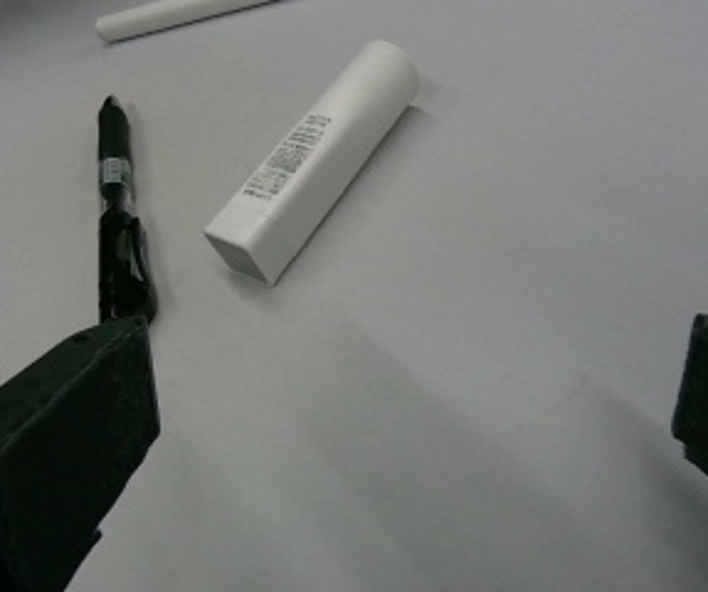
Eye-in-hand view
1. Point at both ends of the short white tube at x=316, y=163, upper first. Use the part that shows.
x=406, y=53 and x=231, y=268
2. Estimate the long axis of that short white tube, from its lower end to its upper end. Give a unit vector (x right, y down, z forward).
[0.54, -0.78, 0.32]
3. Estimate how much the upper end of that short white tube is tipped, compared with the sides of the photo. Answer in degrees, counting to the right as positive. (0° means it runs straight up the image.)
39
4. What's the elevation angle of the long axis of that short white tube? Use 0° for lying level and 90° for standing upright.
3°
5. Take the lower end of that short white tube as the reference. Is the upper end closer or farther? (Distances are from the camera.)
farther
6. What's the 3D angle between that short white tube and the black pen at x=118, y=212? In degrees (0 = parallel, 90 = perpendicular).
54°
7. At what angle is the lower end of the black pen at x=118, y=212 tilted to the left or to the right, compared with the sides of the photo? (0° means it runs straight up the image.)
right by 4°
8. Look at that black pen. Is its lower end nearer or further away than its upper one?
nearer
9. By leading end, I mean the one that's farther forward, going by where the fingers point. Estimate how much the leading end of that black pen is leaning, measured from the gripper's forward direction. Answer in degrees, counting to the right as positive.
-22
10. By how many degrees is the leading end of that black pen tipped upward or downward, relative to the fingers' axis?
up by 31°
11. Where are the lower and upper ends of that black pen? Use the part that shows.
x=127, y=321 and x=110, y=97
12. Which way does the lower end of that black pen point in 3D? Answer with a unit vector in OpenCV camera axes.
[0.32, 0.72, -0.62]
